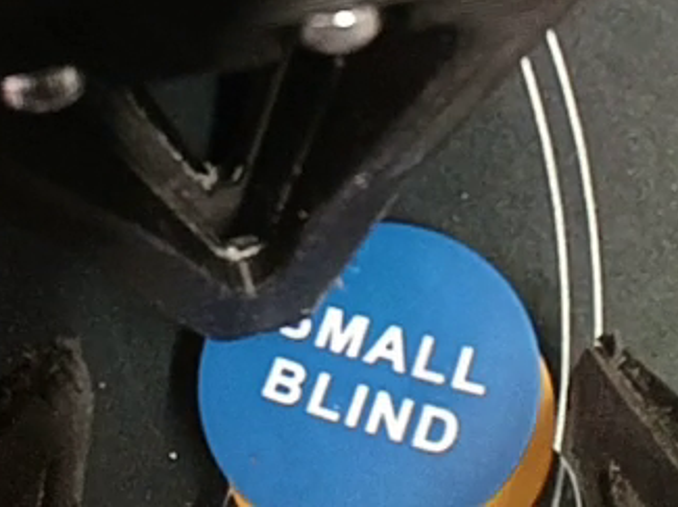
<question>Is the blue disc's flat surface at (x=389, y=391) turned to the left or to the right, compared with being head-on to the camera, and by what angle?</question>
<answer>1 deg left</answer>
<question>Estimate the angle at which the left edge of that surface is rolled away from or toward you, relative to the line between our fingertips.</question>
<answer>5 deg away</answer>
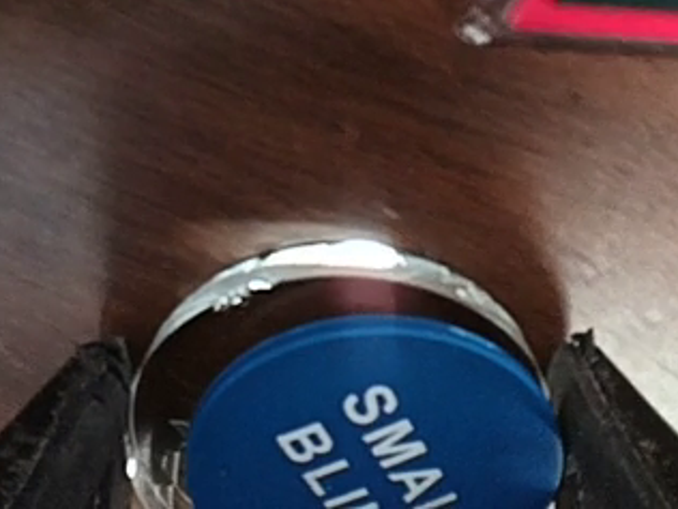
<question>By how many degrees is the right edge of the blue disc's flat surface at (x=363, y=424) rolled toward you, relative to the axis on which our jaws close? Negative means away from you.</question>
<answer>-1</answer>
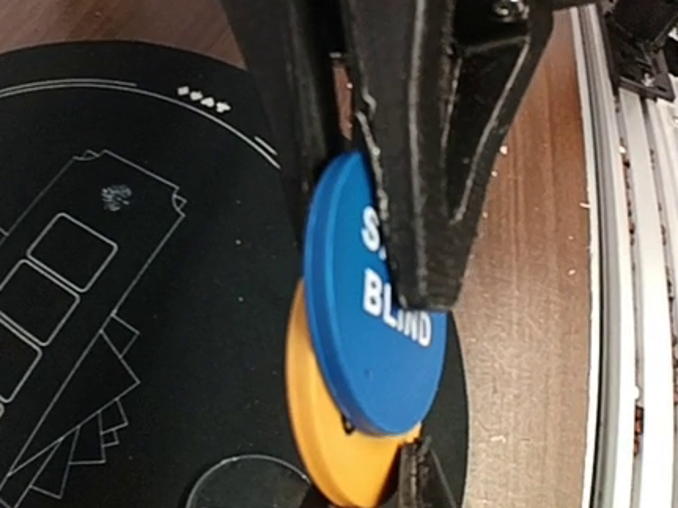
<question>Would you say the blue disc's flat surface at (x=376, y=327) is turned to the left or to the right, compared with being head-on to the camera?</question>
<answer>Right</answer>
